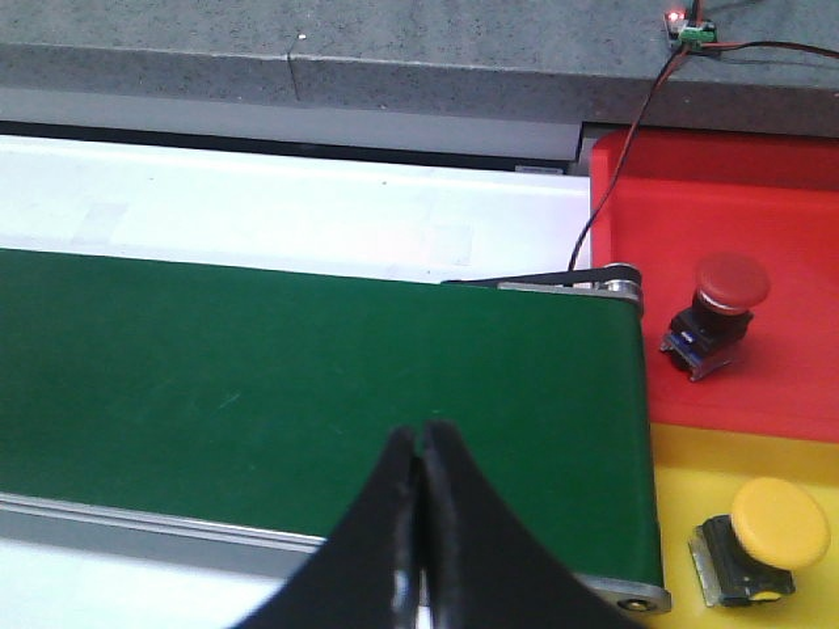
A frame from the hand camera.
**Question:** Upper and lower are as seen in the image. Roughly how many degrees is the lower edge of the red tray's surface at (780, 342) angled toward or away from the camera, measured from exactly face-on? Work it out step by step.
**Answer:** Normal (right, down, forward): (-0.06, -0.62, -0.79)
Result: 39 deg toward.

